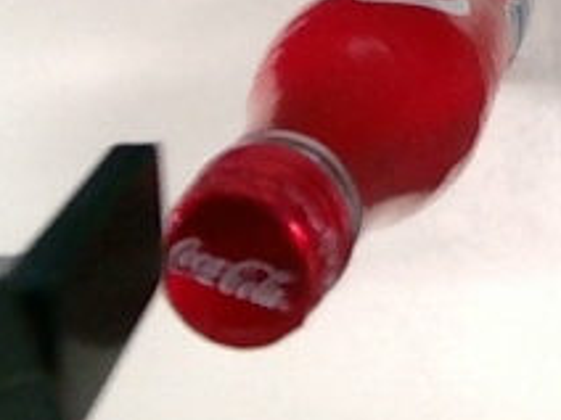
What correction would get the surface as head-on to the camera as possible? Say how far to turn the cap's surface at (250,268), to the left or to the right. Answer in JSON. {"turn": "right", "degrees": 10}
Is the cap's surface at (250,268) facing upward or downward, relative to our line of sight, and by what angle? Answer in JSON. {"direction": "down", "degrees": 10}
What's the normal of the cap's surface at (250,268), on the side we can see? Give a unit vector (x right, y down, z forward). [-0.14, 0.12, -0.98]
